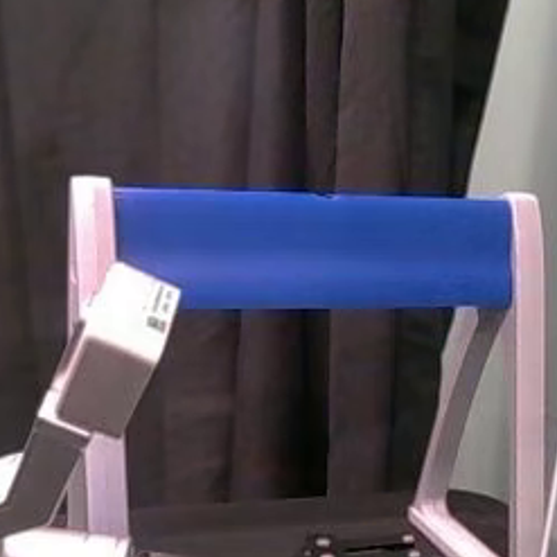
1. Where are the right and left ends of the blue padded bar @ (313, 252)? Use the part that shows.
(514, 261) and (112, 244)
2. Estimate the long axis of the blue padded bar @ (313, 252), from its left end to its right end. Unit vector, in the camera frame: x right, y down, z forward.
x=0.95, y=0.03, z=0.32
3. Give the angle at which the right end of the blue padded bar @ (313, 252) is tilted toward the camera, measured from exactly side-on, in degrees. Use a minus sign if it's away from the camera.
-22
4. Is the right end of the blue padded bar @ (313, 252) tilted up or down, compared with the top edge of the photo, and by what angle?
Down by 2°
